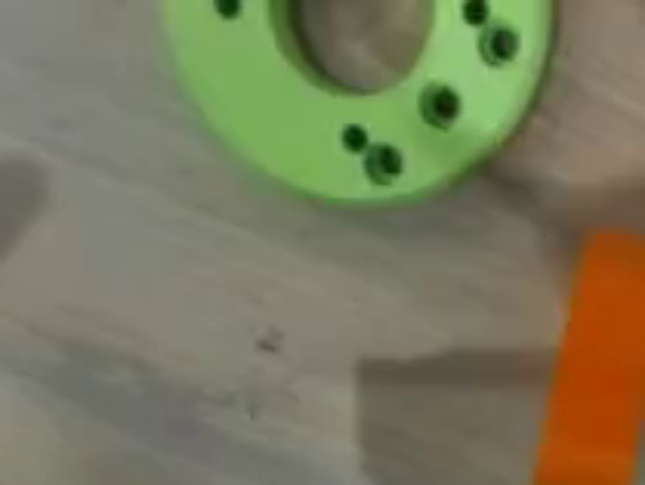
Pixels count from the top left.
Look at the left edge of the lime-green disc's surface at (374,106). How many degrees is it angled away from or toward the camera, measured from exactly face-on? 12° away
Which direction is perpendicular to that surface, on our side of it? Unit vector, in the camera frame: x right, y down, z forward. (-0.26, 0.13, -0.96)
